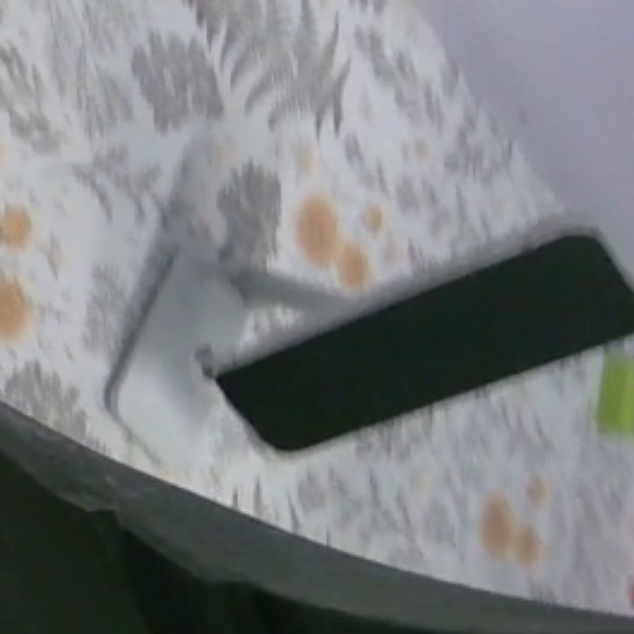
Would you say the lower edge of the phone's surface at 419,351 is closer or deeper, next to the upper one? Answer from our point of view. Deeper
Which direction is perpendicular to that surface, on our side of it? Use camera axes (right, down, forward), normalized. x=0.23, y=0.63, z=-0.74
